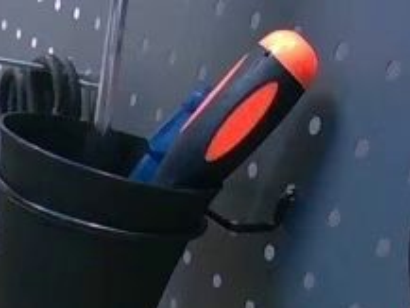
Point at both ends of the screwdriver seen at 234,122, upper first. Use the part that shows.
305,41 and 170,196
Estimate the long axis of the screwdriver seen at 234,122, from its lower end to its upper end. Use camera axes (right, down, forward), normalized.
(0.67, -0.74, -0.03)
